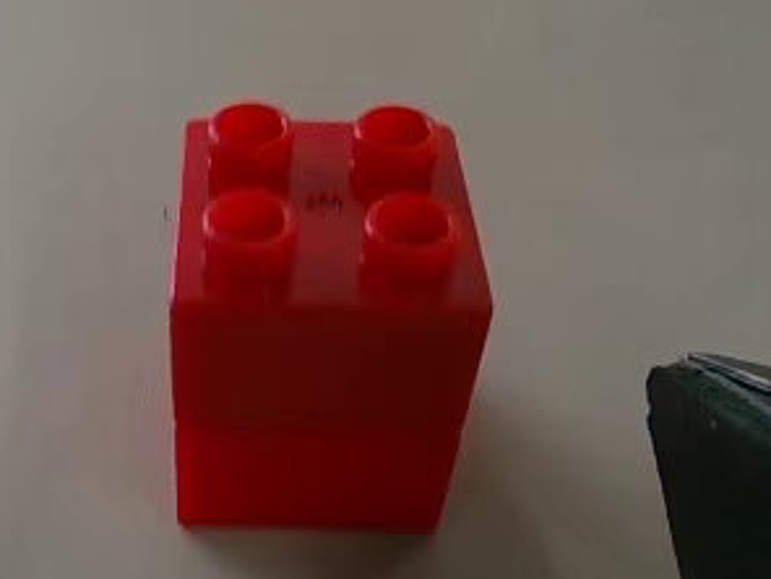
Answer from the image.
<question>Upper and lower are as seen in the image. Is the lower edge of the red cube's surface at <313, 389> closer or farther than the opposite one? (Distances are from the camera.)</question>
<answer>Farther</answer>
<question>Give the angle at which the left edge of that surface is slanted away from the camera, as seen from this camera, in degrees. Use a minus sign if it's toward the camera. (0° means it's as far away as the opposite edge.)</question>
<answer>-2</answer>
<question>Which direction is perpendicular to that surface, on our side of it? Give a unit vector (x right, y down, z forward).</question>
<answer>[0.08, 0.65, -0.76]</answer>
